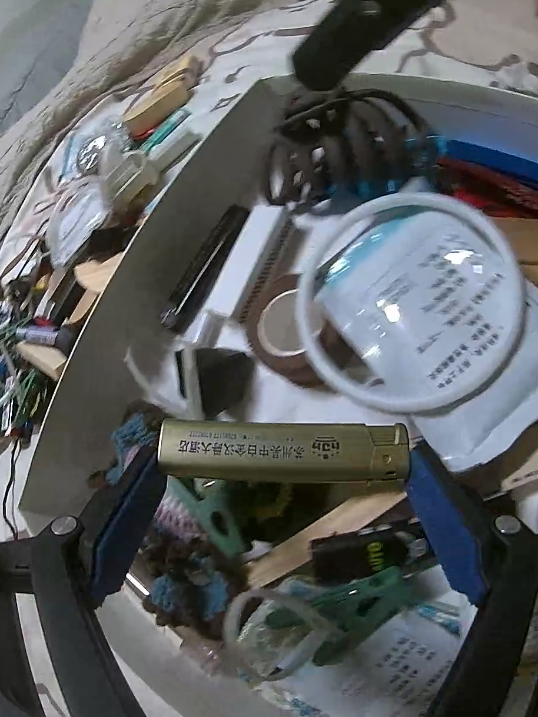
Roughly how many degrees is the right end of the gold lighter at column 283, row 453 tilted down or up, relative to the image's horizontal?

2° down

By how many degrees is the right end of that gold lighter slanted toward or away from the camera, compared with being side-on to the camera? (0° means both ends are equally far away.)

1° toward

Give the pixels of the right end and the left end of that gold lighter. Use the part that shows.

column 408, row 454 and column 158, row 444

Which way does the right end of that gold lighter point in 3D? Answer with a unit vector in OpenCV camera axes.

(1.00, 0.03, -0.07)

